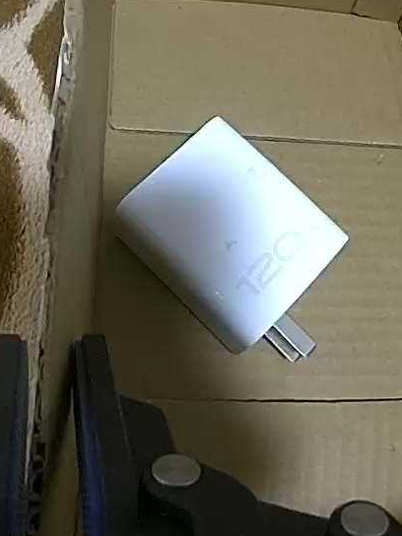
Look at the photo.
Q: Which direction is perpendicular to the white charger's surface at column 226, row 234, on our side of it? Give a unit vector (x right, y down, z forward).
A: (0.13, -0.26, -0.96)
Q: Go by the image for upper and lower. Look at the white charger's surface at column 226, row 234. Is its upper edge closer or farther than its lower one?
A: farther
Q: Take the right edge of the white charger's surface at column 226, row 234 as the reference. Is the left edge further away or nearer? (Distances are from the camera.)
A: nearer
